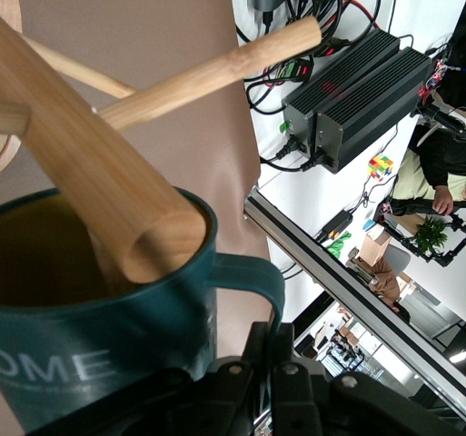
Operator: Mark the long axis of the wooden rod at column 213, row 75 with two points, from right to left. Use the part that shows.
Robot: column 319, row 27 and column 106, row 124
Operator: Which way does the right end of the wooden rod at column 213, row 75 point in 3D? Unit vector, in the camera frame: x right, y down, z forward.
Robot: (0.89, -0.47, -0.01)
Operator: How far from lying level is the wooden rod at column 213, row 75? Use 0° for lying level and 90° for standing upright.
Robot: 18°
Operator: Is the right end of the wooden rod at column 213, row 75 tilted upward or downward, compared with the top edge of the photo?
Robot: Upward
